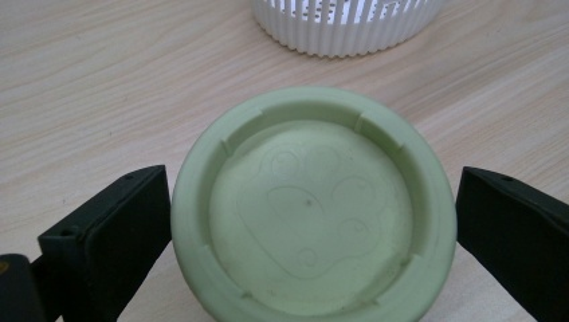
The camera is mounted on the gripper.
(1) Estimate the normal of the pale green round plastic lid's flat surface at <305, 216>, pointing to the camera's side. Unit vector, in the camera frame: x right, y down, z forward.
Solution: [-0.04, -0.44, -0.90]
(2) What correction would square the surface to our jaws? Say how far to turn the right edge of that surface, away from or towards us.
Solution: turn it 2° away from us
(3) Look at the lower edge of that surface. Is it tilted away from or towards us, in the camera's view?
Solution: towards
